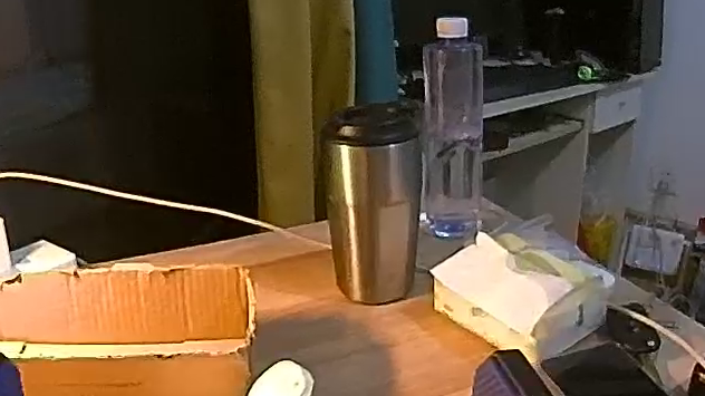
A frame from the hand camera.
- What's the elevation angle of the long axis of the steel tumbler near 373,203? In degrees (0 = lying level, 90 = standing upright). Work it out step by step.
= Ends: upper 371,103; lower 373,303
Axis, lower to upper (right, down, forward): x=-0.02, y=-0.93, z=-0.37
Up: x=-0.03, y=-0.94, z=-0.35
Result: 89 deg.
